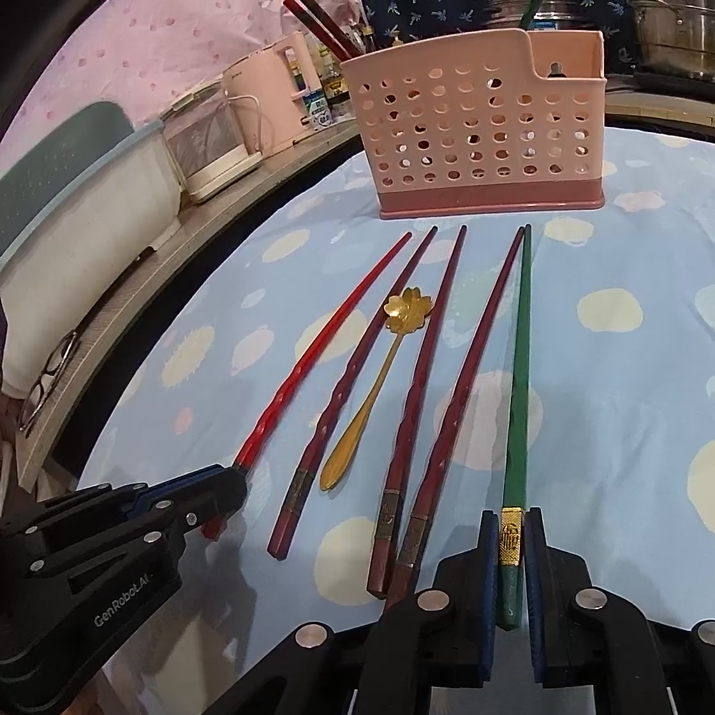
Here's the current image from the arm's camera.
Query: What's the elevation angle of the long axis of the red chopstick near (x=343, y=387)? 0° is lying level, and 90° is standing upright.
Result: 0°
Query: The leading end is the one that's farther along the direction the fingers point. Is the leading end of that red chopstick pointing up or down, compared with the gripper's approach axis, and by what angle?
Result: Up by 42°
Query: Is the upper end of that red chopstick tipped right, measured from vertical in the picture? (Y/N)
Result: Y
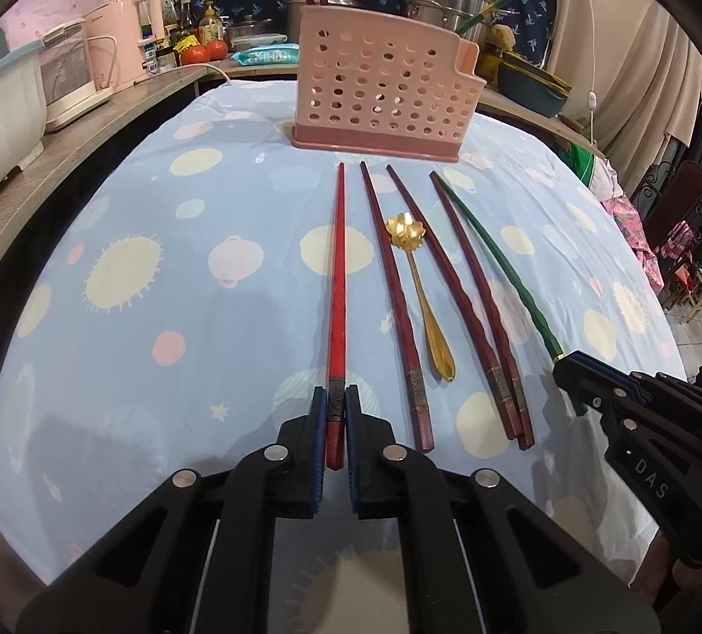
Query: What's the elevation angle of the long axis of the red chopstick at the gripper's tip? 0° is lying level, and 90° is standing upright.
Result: 3°
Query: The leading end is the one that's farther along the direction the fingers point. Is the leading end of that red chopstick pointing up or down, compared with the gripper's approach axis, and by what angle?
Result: Up by 40°
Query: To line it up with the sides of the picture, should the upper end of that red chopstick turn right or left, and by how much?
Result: Turn it left by 1°
